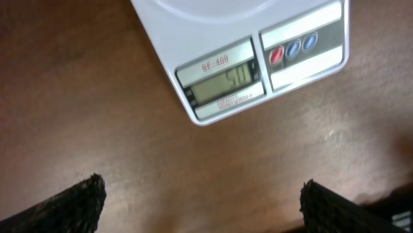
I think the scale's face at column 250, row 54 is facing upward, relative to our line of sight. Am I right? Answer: No
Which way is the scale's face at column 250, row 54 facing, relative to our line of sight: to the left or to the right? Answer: To the right
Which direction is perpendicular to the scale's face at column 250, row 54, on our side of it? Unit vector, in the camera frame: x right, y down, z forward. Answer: [0.12, 0.50, -0.86]
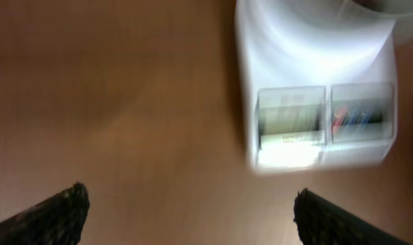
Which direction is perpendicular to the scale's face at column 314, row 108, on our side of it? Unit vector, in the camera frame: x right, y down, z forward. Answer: [0.18, 0.03, -0.98]
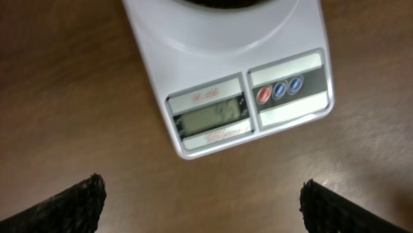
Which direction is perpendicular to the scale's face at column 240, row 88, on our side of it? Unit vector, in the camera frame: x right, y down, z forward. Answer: [0.07, 0.24, -0.97]
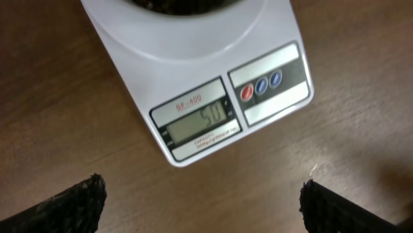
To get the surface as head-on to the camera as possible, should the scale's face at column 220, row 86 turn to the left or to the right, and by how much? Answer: Turn it 14 deg to the left
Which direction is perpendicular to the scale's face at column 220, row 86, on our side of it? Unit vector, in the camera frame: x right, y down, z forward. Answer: [0.19, 0.25, -0.95]
